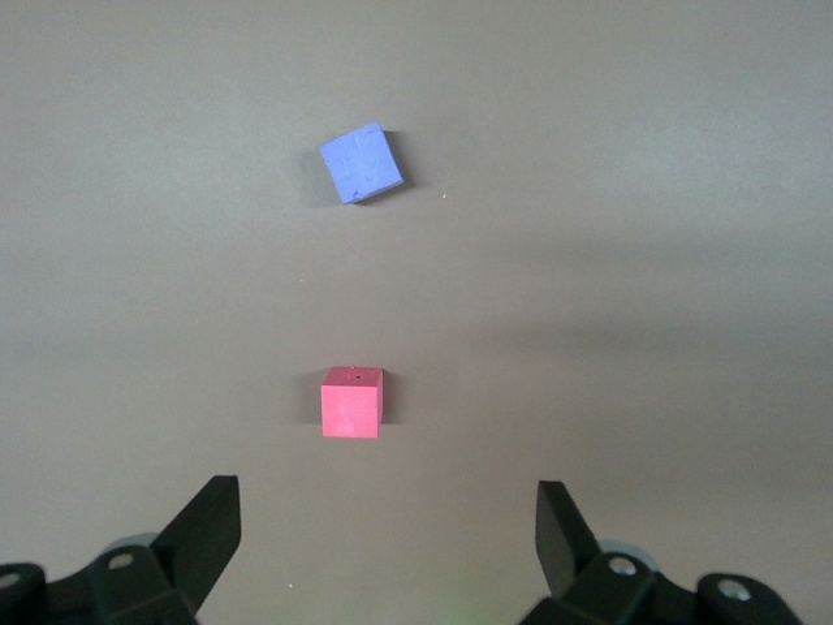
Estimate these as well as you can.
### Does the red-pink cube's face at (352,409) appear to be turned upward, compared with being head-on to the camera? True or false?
false

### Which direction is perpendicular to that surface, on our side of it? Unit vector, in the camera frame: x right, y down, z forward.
[-0.03, 0.21, -0.98]

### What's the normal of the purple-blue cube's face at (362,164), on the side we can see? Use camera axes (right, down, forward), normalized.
[0.00, 0.20, -0.98]

